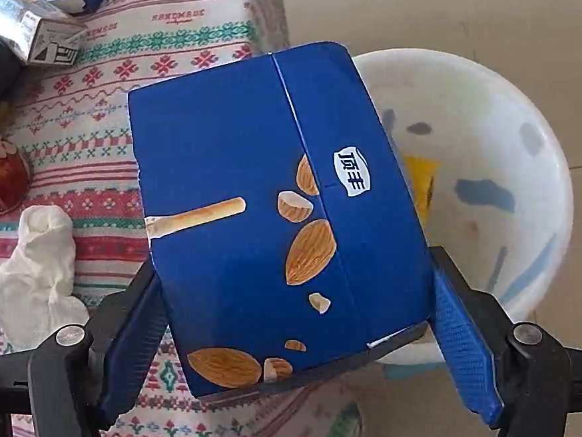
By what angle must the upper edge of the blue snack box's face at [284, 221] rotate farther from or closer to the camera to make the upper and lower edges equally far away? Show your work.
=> Normal (right, down, forward): x=0.01, y=-0.16, z=-0.99
Result: turn it closer to the camera by 9 deg
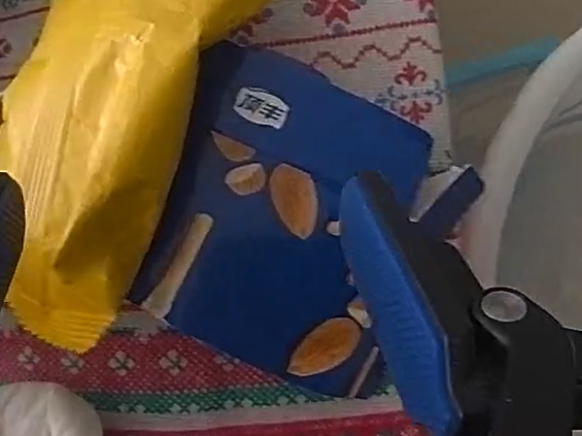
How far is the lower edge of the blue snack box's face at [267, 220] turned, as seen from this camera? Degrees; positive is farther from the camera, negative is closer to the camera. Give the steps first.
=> Normal (right, down, forward): x=0.02, y=-0.09, z=-1.00
Result: -5
